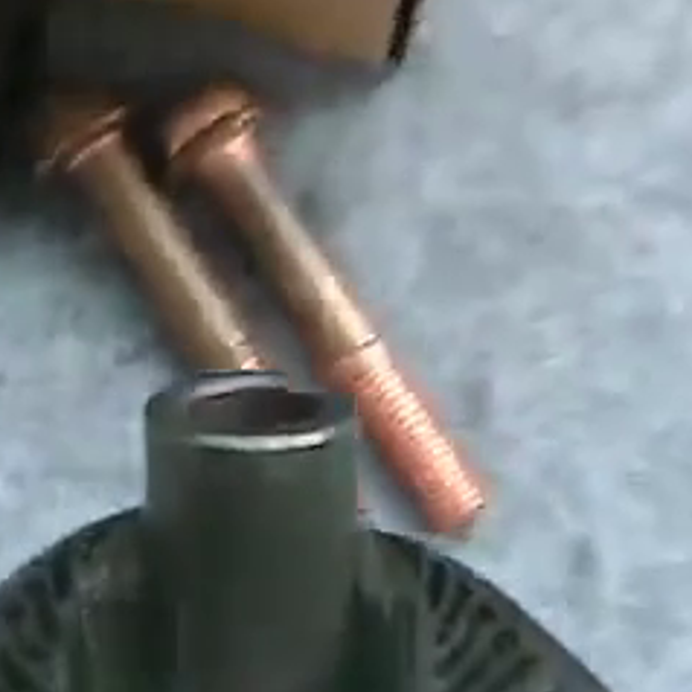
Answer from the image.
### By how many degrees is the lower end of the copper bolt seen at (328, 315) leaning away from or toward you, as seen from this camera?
2° toward.

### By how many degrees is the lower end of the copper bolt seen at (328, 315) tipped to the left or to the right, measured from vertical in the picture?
34° right.

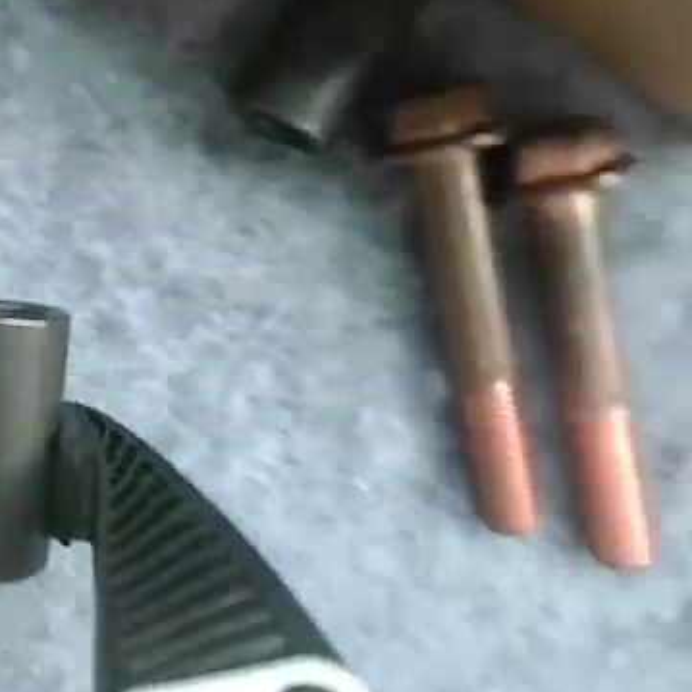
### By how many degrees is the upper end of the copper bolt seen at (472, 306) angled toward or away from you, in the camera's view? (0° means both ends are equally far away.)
19° toward.

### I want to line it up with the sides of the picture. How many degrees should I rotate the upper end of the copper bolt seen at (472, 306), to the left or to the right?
Turn it 9° right.

